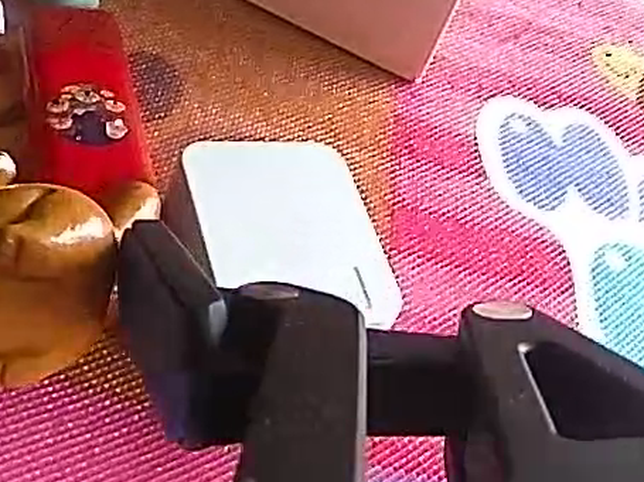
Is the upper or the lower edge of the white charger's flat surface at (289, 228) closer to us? Lower.
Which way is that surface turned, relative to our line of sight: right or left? Right.
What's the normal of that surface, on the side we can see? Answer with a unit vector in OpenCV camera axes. (0.33, -0.65, -0.69)
